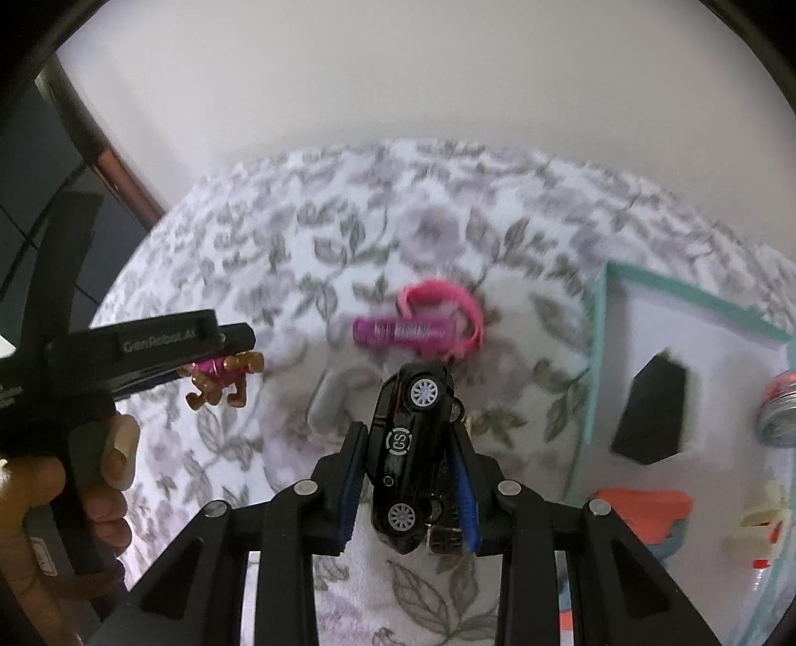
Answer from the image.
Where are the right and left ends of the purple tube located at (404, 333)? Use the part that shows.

(456, 336) and (352, 331)

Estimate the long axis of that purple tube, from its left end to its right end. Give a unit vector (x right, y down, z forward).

(0.76, 0.01, -0.65)

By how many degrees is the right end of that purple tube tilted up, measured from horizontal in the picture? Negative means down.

-3

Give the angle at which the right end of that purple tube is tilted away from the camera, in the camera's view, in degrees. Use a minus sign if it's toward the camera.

-40

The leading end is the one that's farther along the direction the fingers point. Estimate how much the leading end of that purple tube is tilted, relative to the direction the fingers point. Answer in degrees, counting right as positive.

-51

